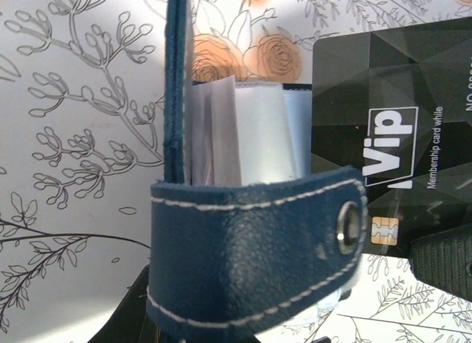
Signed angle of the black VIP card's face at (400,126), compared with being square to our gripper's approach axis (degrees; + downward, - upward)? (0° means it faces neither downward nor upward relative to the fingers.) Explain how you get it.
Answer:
Normal (right, down, forward): x=-0.25, y=0.12, z=-0.96
Fingers: x=-0.17, y=-0.42, z=0.89
Result: -18
